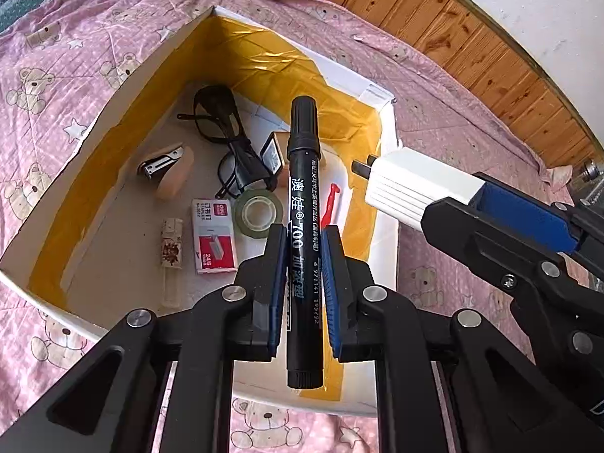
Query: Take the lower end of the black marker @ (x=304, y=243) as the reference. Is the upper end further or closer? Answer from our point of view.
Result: Further.
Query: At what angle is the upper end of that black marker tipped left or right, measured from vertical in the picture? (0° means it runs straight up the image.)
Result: 0 deg.
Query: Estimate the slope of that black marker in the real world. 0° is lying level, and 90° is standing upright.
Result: 5 deg.
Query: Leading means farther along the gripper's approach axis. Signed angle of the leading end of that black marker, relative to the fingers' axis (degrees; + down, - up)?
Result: -44
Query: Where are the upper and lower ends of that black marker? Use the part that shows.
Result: (x=303, y=96) and (x=303, y=389)
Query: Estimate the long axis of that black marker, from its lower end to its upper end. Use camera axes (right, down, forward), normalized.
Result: [0.00, -0.95, 0.30]
